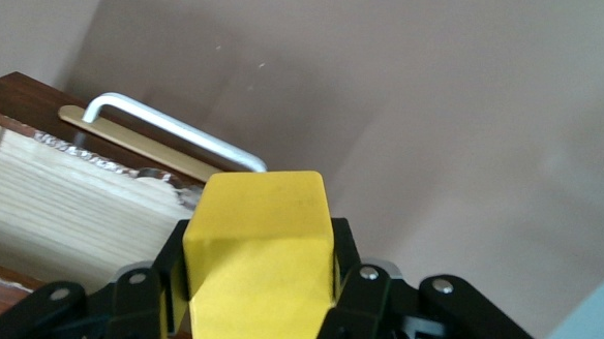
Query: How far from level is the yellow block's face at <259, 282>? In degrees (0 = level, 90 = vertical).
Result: 10°
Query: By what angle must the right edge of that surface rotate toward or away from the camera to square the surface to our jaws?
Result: 0°
